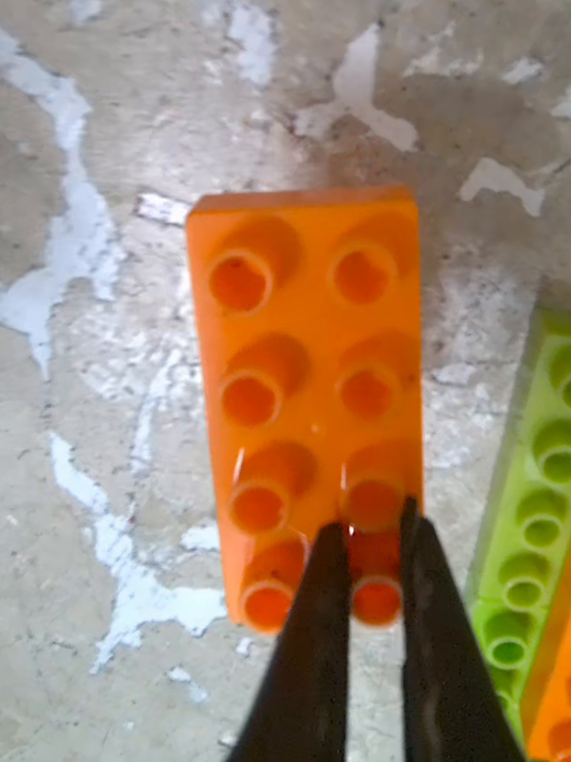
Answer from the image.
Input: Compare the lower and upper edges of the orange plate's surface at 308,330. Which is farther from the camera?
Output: Lower
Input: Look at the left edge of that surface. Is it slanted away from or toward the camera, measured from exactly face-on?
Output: Away
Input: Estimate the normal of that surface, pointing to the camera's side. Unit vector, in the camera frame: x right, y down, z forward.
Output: (-0.17, 0.45, -0.88)
